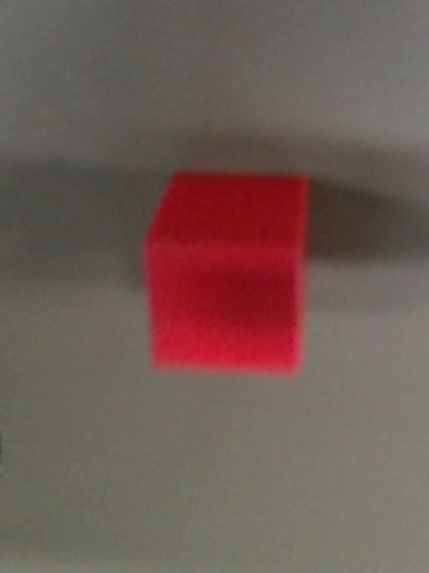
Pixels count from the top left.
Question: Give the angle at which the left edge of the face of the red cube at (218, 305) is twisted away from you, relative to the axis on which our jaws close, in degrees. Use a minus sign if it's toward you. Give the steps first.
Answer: Normal (right, down, forward): [-0.13, 0.52, -0.84]
Line between the fingertips: [1.00, 0.00, -0.09]
Result: 3

